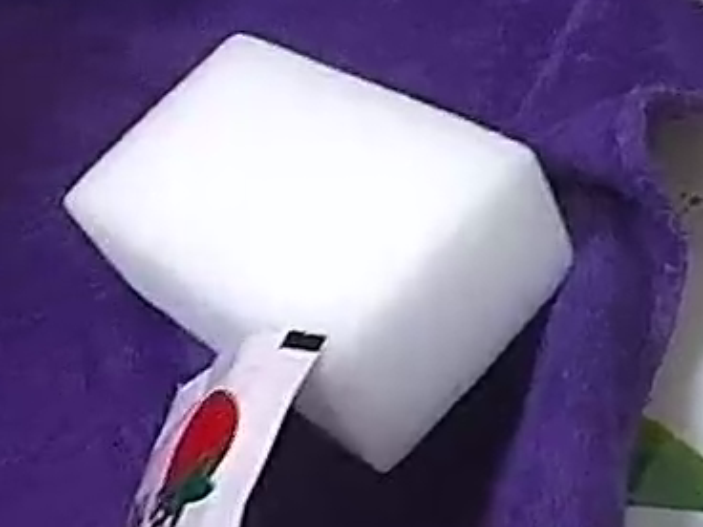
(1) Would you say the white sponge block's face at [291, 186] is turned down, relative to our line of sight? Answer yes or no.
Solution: no
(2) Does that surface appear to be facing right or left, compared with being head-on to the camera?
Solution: left
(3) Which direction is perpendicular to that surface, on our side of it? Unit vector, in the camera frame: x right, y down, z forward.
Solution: [-0.41, -0.57, -0.71]
